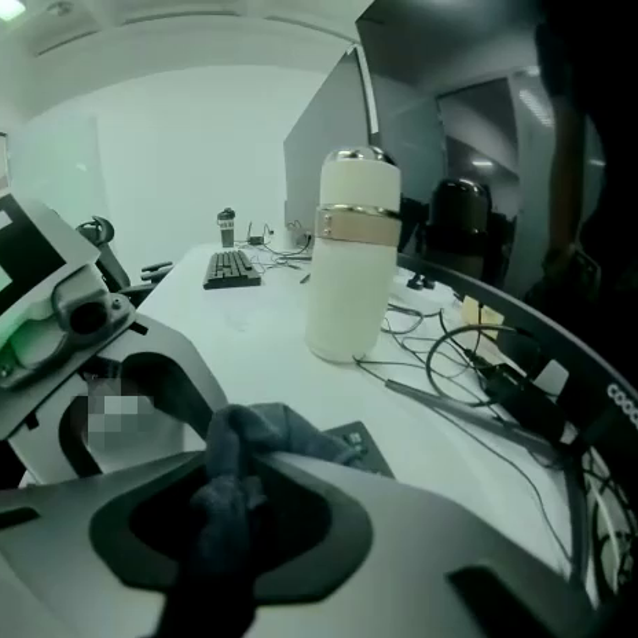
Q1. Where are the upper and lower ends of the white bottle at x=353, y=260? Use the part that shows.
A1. x=356, y=147 and x=337, y=362

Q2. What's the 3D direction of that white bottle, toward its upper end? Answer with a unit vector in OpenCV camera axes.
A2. [0.09, -0.91, -0.40]

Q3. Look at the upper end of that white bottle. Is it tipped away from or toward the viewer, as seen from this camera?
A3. toward

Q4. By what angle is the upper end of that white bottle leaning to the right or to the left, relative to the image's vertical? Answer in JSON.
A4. {"direction": "right", "degrees": 5}

